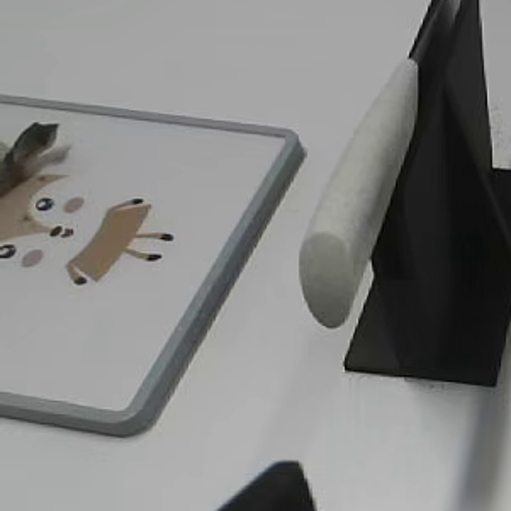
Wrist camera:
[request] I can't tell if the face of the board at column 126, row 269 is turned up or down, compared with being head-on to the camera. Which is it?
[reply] Up.
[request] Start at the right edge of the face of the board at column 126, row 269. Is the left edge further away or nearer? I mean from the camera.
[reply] Further away.
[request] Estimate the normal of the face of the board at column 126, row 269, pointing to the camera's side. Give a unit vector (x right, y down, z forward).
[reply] (-0.27, -0.68, -0.68)
